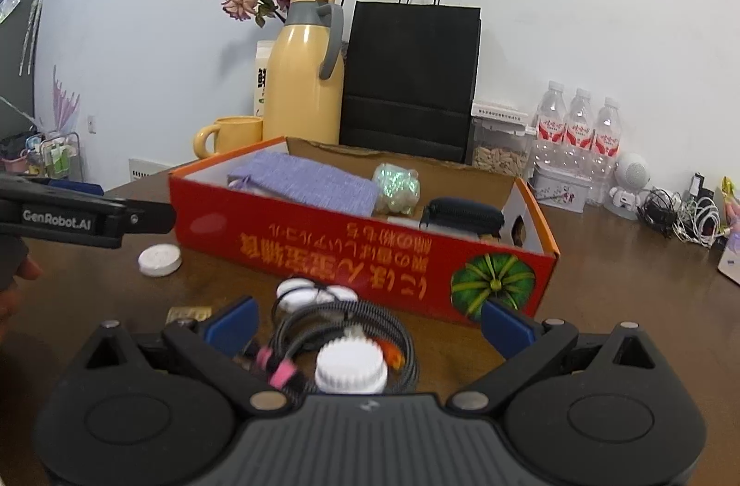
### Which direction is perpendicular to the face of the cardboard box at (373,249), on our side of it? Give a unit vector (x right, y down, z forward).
(-0.28, 0.44, -0.85)

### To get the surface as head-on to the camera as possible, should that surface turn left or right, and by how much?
turn it 18° right

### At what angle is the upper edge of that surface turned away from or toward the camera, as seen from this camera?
28° toward

